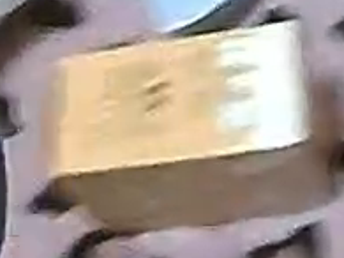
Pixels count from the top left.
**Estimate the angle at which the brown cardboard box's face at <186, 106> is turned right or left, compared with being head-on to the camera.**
Left by 18°

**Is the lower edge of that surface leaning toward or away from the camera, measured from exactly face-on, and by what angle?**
Toward by 29°

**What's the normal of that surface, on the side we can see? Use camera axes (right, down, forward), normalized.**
[-0.29, -0.45, -0.85]

